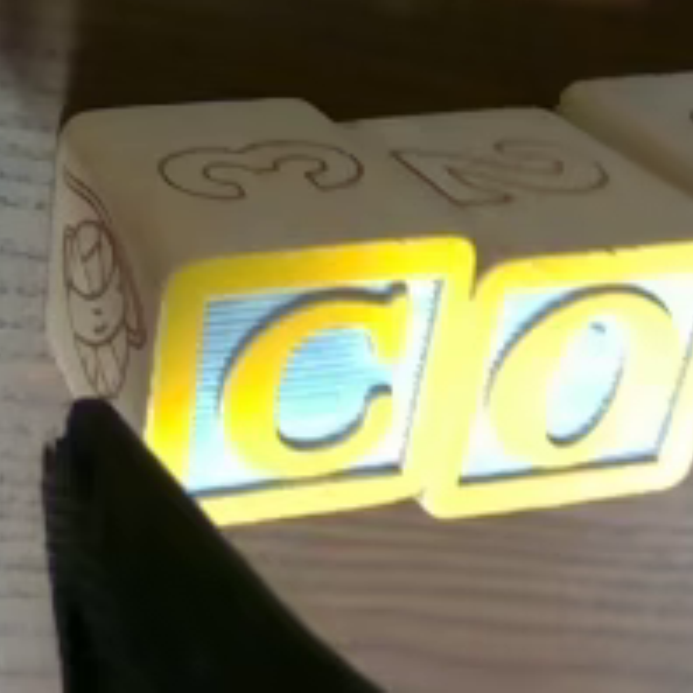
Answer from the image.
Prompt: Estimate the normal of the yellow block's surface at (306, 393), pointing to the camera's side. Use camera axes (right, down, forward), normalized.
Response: x=0.45, y=0.54, z=-0.71

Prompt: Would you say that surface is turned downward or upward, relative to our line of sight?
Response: Down.

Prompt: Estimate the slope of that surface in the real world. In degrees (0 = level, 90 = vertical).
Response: 1 deg.

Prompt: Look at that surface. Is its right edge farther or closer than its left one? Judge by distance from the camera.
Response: Farther.

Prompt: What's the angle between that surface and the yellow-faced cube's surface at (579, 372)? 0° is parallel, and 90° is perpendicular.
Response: 1 deg.

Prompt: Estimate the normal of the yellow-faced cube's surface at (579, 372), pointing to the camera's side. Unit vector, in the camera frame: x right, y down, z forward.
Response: x=0.46, y=0.56, z=-0.69

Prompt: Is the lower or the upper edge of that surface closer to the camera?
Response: Upper.

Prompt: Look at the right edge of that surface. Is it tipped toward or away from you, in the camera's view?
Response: Away.

